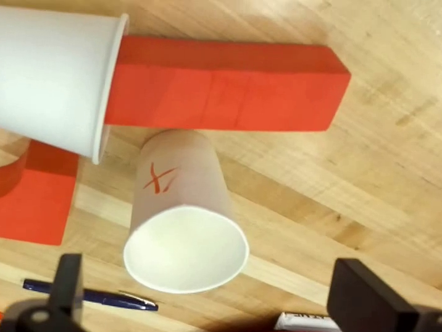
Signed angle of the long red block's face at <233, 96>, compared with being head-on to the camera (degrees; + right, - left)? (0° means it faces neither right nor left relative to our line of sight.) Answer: 15
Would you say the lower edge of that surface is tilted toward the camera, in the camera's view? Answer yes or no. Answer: No
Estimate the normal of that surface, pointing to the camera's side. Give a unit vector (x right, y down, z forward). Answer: [0.19, 0.62, -0.76]
